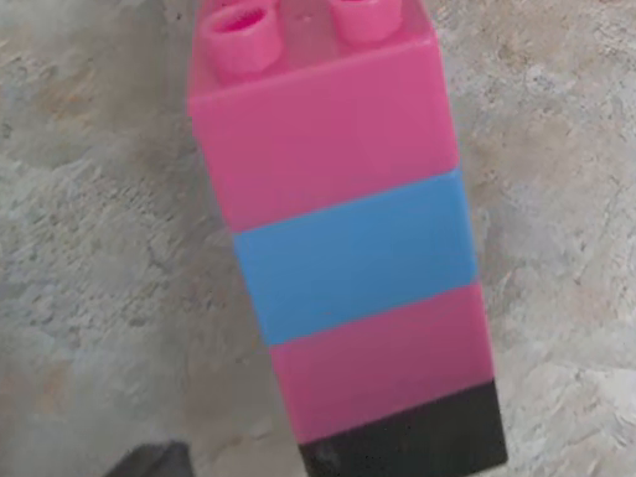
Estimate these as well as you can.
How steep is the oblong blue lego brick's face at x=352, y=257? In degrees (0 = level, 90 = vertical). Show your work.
Normal (right, down, forward): [0.09, 0.58, -0.81]
Up: [-0.06, 0.00, -1.00]
Result: 37 degrees
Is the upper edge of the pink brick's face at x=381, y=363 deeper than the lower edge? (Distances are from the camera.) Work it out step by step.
Normal (right, down, forward): [0.10, 0.59, -0.80]
Result: no
